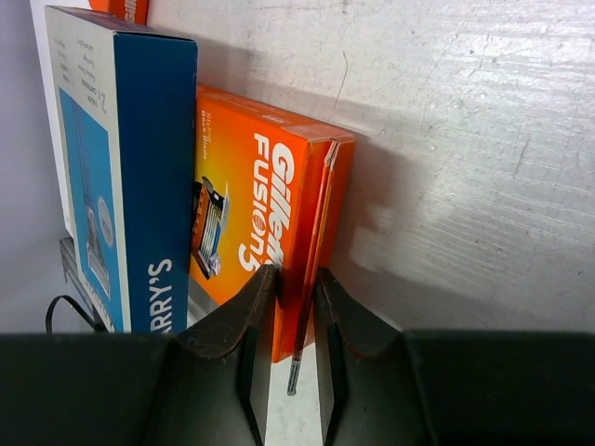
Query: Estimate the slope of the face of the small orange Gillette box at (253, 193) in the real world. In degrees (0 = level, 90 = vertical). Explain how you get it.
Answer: Normal (right, down, forward): x=-0.74, y=0.20, z=-0.64
Up: x=-0.73, y=0.20, z=-0.66
Result: 1°
